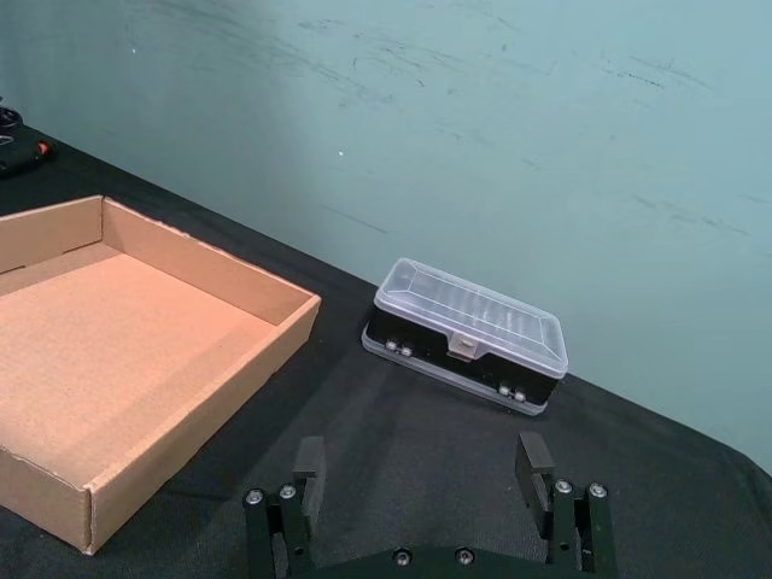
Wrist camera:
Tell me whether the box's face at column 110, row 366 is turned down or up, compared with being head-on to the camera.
Up

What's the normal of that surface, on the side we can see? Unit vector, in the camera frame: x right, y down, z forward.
x=0.31, y=-0.84, z=-0.44

